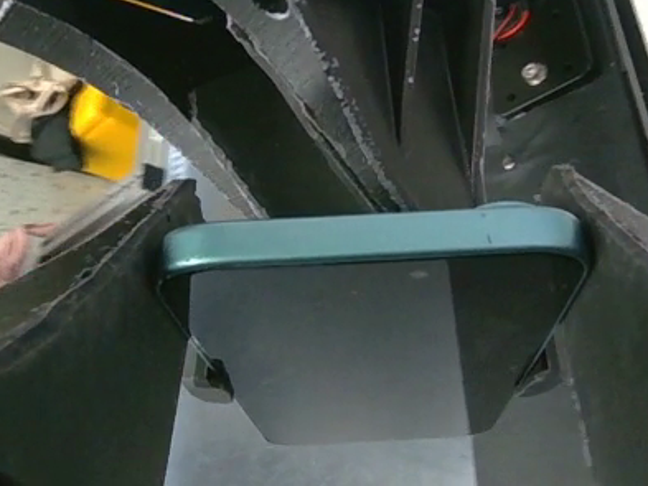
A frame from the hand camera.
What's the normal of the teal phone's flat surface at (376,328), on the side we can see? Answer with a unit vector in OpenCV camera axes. x=-0.01, y=0.87, z=-0.49
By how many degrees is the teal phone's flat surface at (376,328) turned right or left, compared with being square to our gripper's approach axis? 2 deg right.
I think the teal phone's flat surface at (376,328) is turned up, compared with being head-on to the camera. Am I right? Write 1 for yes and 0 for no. 0
